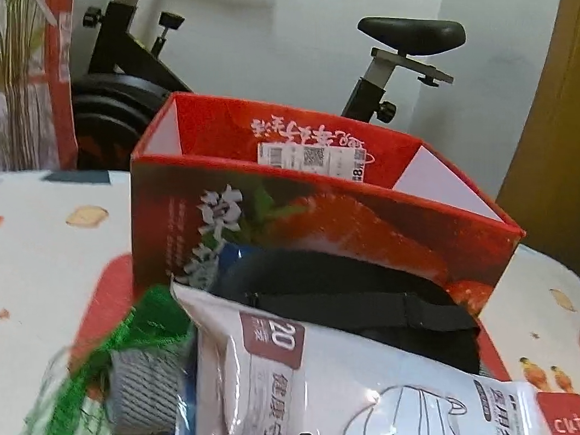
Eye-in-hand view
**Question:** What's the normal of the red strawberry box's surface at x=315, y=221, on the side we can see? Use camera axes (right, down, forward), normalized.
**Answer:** (0.11, 0.46, -0.88)

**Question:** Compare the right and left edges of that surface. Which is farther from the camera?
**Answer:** right

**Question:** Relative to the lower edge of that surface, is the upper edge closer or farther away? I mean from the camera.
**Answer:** closer

